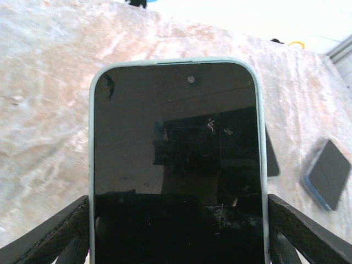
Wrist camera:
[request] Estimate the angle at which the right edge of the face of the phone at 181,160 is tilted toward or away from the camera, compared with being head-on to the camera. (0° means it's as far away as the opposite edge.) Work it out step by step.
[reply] Normal (right, down, forward): (-0.04, -0.10, -0.99)
Result: 1° toward.
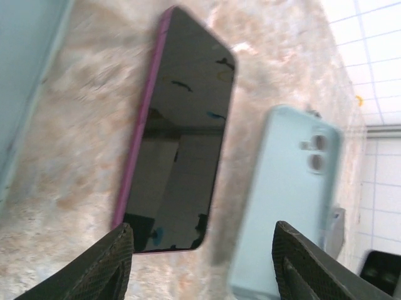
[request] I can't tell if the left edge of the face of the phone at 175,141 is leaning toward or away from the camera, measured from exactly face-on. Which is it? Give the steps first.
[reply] Normal (right, down, forward): (0.73, 0.04, -0.68)
Result: Toward.
